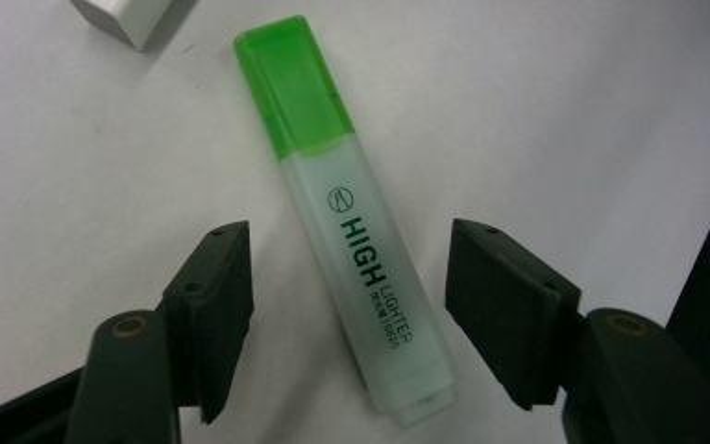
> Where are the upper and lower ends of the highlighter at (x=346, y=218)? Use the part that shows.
(x=266, y=22) and (x=427, y=418)
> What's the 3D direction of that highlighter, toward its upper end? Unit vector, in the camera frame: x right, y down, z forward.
(-0.38, -0.93, 0.06)
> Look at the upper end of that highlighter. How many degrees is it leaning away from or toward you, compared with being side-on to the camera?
Away by 5 degrees
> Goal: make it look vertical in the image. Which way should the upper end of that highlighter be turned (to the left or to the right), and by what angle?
Turn it right by 22 degrees
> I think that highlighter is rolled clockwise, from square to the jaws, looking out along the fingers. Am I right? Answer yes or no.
No
